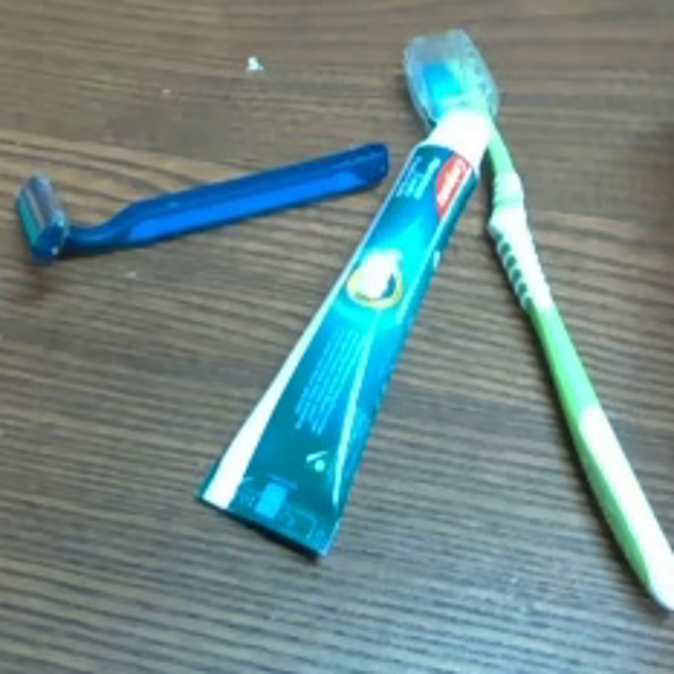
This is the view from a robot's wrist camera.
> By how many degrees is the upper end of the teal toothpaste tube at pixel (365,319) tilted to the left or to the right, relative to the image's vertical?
Right by 27°.
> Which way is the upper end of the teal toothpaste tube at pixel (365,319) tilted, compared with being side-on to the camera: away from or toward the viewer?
Away.
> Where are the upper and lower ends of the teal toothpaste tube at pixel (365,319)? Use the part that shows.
(472,111) and (255,530)
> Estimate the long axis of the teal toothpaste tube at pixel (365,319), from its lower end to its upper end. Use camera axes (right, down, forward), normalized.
(0.42, -0.79, 0.45)
